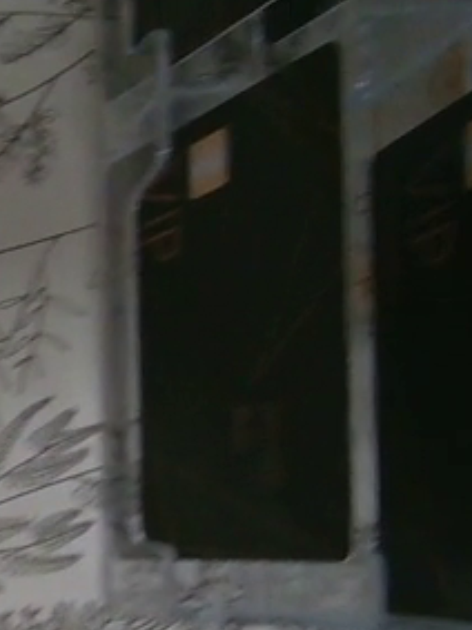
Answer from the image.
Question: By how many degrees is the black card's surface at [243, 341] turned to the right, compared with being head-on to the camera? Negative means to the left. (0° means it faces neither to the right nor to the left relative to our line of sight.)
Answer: -43

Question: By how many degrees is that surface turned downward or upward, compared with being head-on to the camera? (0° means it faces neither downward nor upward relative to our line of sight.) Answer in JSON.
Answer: {"direction": "up", "degrees": 11}

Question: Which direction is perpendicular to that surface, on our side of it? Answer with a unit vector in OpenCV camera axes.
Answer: x=-0.68, y=-0.15, z=-0.72

